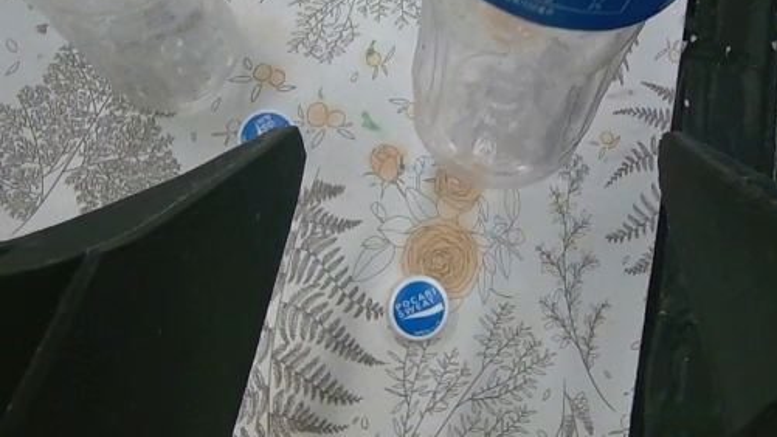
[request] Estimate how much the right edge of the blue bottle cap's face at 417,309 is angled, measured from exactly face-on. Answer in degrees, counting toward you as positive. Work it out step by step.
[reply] Normal (right, down, forward): (0.05, -0.07, -1.00)
Result: -6
